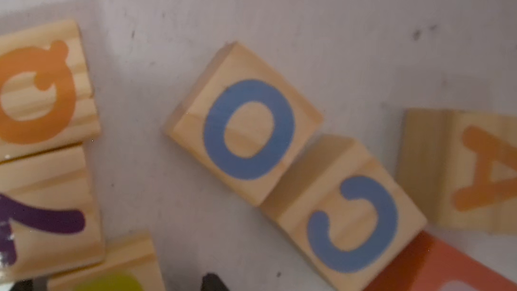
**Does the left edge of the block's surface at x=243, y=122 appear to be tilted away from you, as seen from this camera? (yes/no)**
no

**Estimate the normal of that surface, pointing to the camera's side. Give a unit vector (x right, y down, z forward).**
x=0.39, y=0.13, z=-0.91

